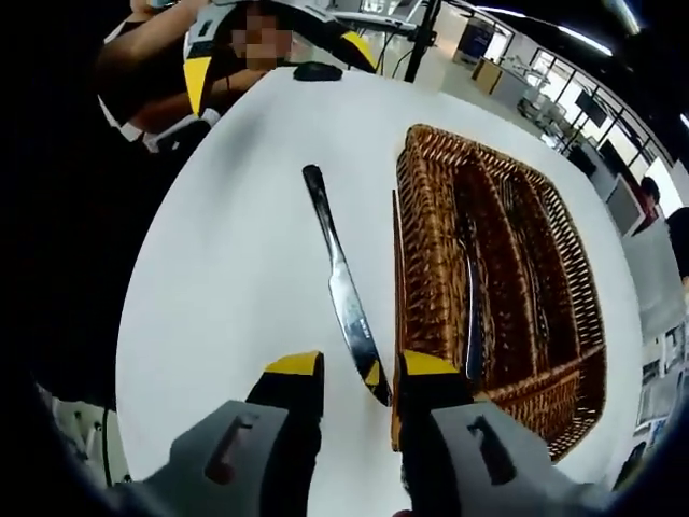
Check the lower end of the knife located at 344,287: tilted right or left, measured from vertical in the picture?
right
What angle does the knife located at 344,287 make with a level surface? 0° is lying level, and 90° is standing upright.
0°
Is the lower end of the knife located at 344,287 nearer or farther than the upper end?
nearer
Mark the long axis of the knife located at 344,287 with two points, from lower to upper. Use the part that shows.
382,407 and 310,164
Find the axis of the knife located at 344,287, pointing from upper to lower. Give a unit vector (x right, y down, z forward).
(0.26, 0.88, -0.40)
